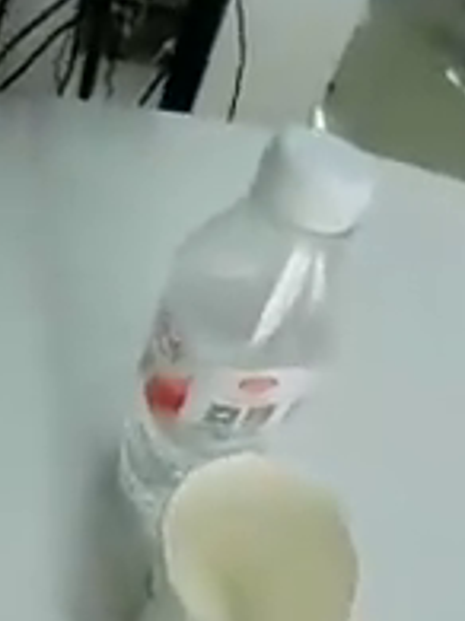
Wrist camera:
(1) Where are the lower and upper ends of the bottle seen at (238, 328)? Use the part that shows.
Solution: (134, 513) and (342, 143)
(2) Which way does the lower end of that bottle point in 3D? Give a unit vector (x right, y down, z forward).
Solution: (-0.41, 0.75, 0.51)
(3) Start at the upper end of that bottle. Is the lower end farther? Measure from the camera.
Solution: yes
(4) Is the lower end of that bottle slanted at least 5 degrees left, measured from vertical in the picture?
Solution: yes
